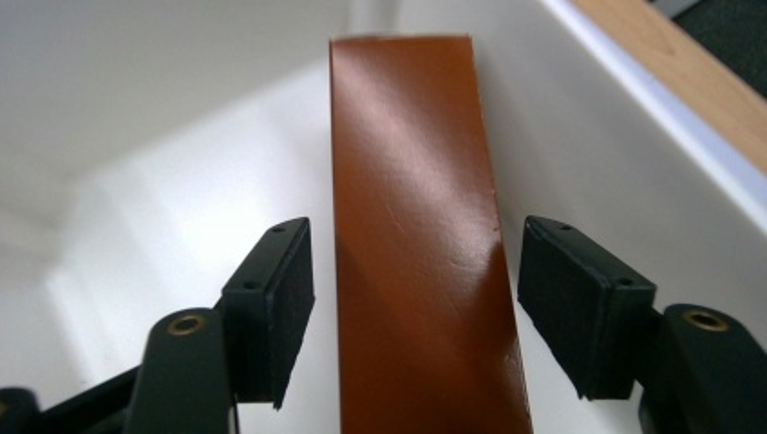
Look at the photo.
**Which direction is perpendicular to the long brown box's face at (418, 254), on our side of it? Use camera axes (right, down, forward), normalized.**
x=0.03, y=-0.27, z=-0.96

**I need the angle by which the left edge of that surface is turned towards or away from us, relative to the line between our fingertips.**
1° towards

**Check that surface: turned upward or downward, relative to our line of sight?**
Up

